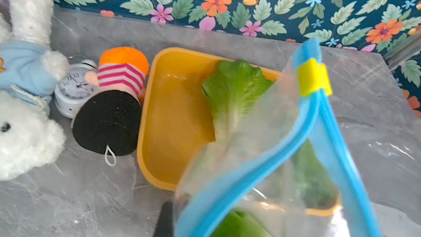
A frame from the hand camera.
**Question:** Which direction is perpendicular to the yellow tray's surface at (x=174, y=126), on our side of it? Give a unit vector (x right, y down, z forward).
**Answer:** [0.33, -0.41, -0.85]

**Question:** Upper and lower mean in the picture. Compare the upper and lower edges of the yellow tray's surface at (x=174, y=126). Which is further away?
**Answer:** The upper edge

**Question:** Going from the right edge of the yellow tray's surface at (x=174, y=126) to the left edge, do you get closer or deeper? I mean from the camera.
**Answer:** Closer

